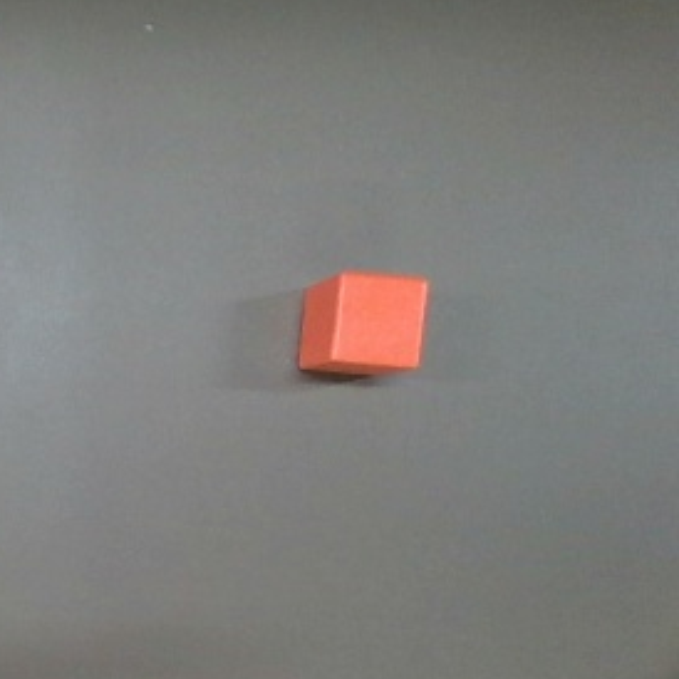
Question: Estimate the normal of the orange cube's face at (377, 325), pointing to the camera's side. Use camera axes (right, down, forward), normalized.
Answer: (0.41, -0.08, -0.91)

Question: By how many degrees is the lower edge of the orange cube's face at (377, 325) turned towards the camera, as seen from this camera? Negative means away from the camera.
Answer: 6

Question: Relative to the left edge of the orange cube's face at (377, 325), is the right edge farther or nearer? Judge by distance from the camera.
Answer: Farther.

